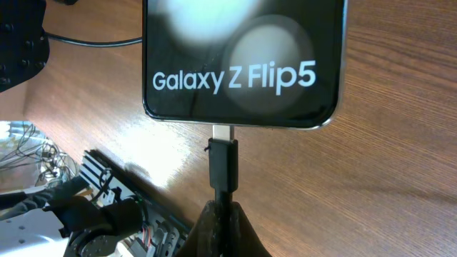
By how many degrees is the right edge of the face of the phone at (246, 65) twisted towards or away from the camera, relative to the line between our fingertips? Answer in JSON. {"direction": "towards", "degrees": 24}
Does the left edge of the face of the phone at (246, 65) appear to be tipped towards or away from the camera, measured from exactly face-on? Away.
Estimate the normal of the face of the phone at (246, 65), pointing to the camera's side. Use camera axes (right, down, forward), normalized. (-0.41, 0.09, -0.91)
